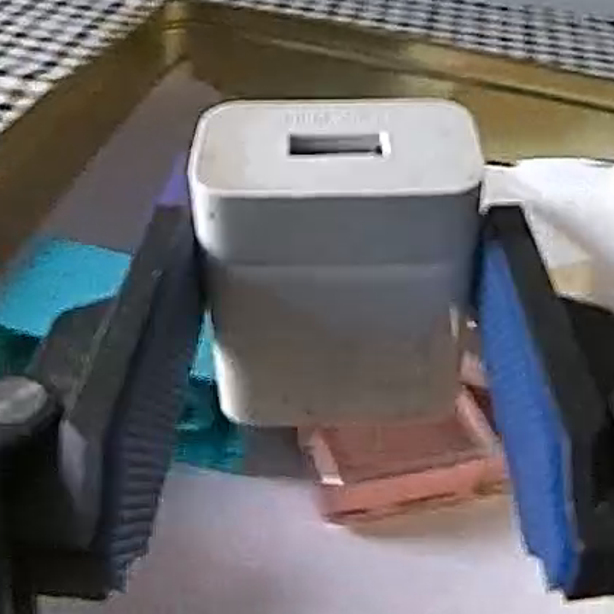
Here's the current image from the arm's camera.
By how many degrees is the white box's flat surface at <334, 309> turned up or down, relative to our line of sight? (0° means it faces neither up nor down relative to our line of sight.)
48 degrees down.
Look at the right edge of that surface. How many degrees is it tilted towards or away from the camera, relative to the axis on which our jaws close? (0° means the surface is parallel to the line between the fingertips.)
0 degrees.
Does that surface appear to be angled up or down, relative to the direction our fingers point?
Down.
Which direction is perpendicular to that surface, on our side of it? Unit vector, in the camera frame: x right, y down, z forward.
[-0.01, 0.74, -0.68]
